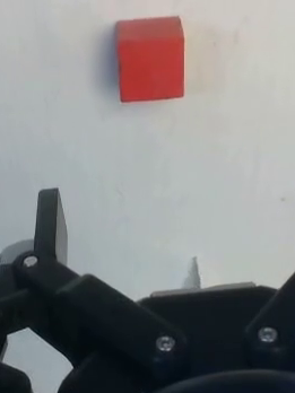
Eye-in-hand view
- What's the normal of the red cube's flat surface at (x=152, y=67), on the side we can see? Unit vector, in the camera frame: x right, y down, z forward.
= x=0.03, y=0.49, z=-0.87
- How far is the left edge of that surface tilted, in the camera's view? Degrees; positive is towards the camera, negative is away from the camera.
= 2
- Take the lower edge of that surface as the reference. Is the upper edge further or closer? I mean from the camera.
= closer
